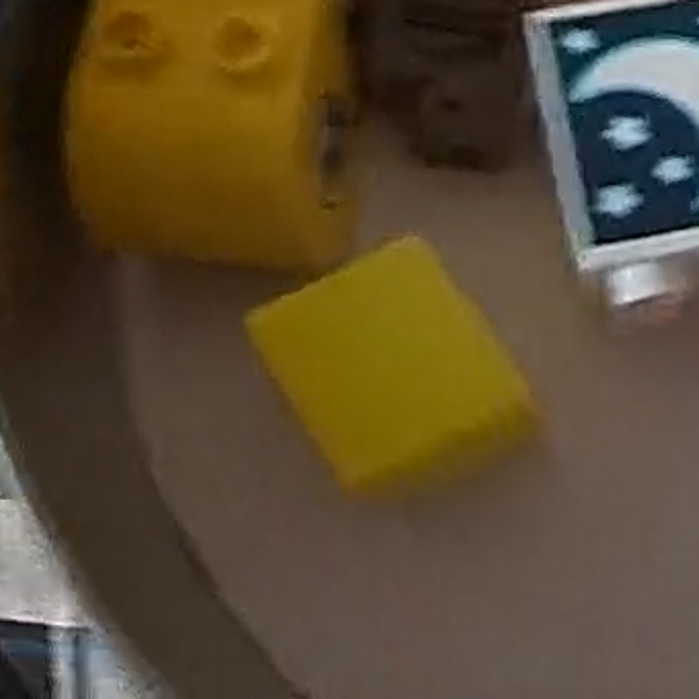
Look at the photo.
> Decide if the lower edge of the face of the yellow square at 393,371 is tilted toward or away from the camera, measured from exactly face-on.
toward the camera
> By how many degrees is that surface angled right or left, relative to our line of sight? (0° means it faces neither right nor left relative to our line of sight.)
left by 8°
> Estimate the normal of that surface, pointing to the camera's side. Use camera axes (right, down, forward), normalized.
x=-0.17, y=-0.25, z=-0.95
